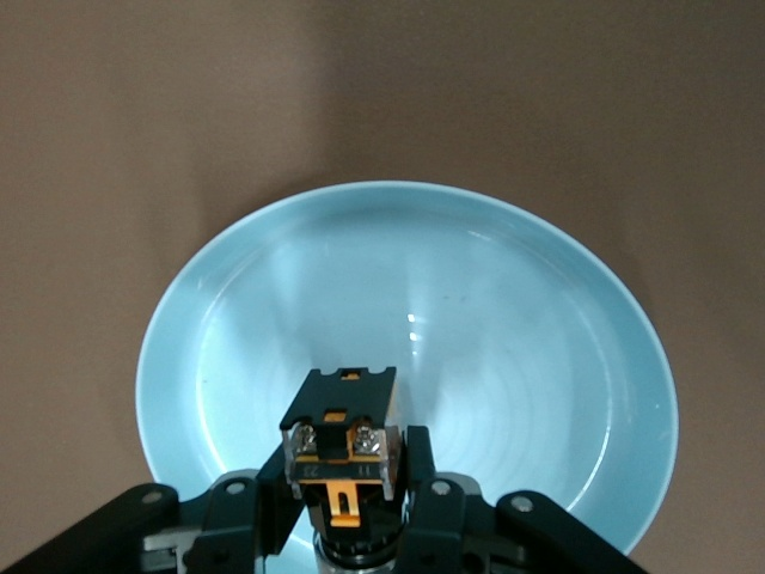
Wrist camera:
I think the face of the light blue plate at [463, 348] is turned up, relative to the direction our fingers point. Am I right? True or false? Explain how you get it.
Normal (right, down, forward): (-0.12, 0.37, -0.92)
Fingers: (0.01, -0.08, 1.00)
Result: false
